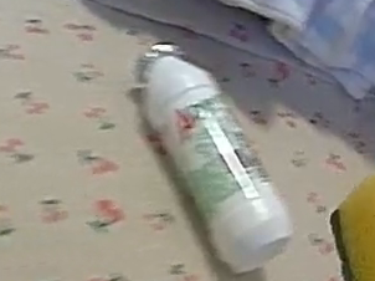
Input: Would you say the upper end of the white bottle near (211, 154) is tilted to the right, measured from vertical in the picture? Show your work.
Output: Ends: upper (150, 47); lower (265, 263)
Result: Nope
